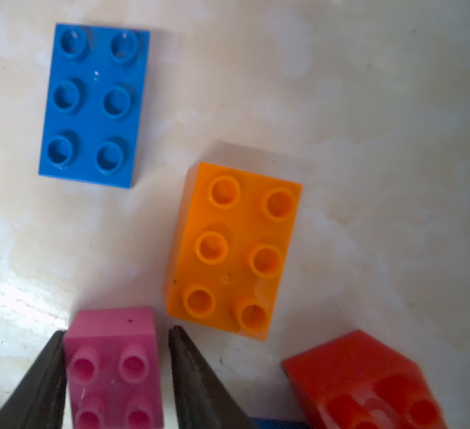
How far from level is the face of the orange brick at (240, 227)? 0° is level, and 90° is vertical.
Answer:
1°
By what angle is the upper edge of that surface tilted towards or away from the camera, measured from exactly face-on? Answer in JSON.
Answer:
{"direction": "towards", "degrees": 5}
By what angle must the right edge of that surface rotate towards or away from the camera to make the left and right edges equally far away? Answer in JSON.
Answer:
{"turn": "towards", "degrees": 21}
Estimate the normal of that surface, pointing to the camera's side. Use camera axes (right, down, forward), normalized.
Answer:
(0.34, 0.04, -0.94)
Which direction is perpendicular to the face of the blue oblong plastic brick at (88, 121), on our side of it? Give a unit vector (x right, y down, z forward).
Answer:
(0.37, 0.04, -0.93)
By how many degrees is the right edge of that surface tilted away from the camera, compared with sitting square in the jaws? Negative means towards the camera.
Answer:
-4
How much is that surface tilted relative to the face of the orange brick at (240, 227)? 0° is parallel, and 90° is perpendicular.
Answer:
2°
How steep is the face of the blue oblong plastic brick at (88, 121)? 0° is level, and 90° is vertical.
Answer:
1°
